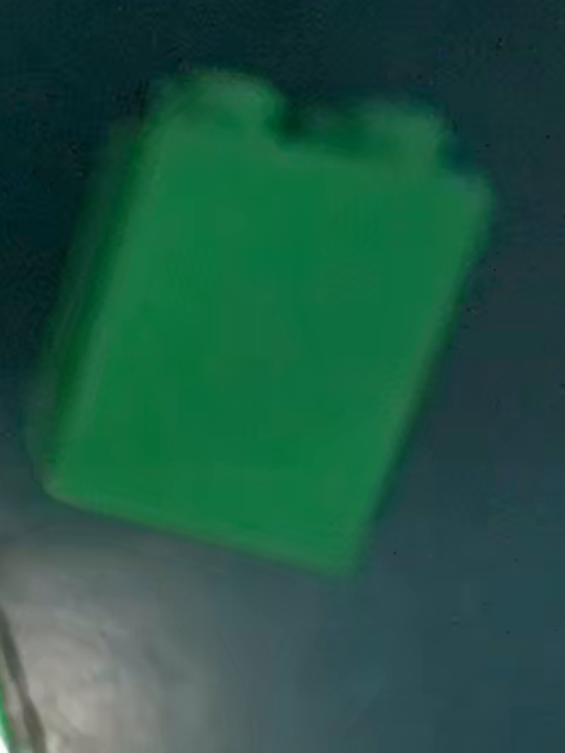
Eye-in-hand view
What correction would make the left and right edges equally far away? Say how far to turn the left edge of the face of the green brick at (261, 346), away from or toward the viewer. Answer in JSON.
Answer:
{"turn": "away", "degrees": 16}
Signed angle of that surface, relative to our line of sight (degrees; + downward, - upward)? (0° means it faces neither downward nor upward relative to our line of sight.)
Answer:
8
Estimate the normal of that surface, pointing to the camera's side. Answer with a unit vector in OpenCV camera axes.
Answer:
(0.29, 0.16, -0.94)
